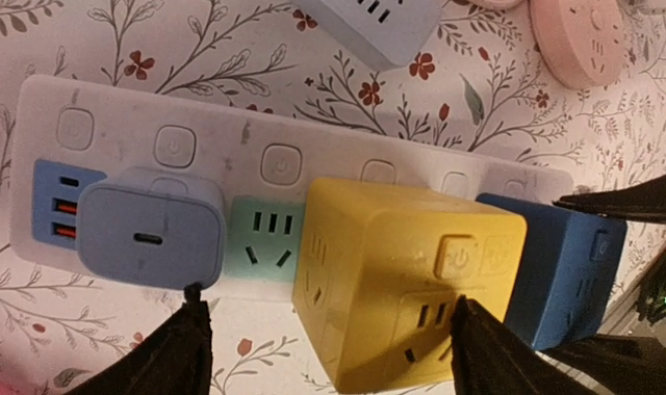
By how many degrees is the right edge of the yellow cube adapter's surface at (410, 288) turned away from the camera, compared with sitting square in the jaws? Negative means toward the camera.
17
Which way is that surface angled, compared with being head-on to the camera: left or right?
Right
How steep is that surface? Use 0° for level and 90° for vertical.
0°
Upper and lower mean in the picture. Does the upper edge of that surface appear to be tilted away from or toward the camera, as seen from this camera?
Toward
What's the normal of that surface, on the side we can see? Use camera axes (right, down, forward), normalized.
(0.30, 0.17, -0.94)
